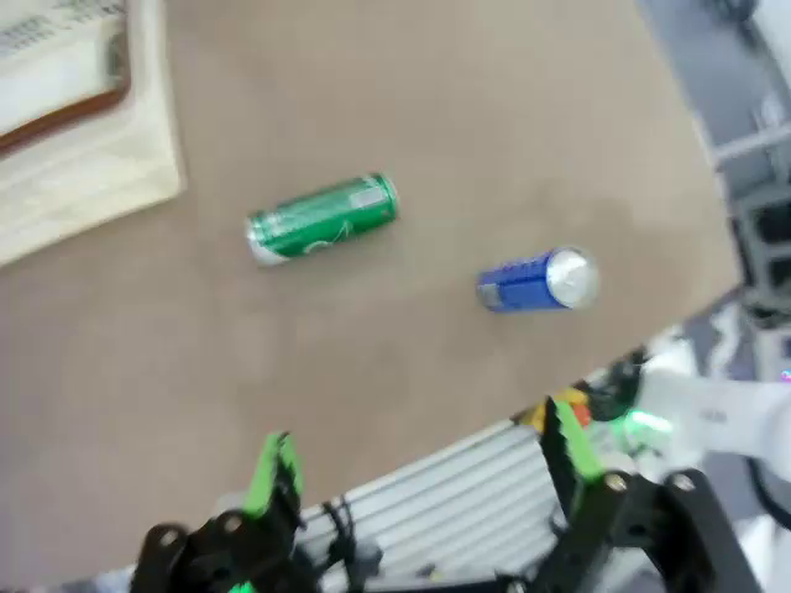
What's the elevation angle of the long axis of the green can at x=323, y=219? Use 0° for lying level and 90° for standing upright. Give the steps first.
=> Ends: right x=395, y=192; left x=251, y=247
Axis, left to right (right, down, forward): x=0.89, y=-0.38, z=0.26
Up: x=0.27, y=-0.06, z=-0.96
Result: 1°.
